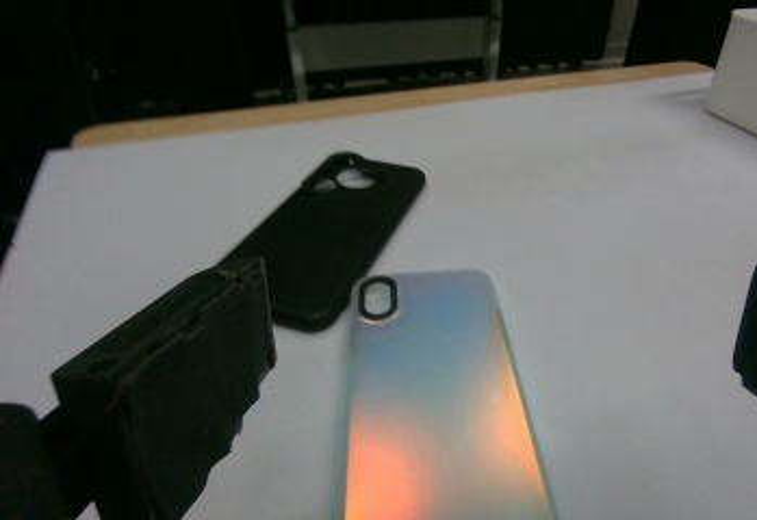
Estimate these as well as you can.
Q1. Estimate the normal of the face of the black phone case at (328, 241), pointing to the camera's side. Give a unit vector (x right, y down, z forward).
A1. (-0.04, -0.77, -0.64)

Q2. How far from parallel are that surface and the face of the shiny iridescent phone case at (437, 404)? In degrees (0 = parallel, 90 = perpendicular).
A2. 0°.

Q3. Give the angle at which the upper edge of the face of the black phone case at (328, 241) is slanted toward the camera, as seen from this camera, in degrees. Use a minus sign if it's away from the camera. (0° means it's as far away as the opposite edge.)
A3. -53

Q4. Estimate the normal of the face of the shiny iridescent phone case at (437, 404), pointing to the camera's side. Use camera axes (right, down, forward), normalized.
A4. (-0.04, -0.78, -0.63)

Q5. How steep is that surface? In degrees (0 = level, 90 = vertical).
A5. 1°.

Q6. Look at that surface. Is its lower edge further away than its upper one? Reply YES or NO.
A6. NO

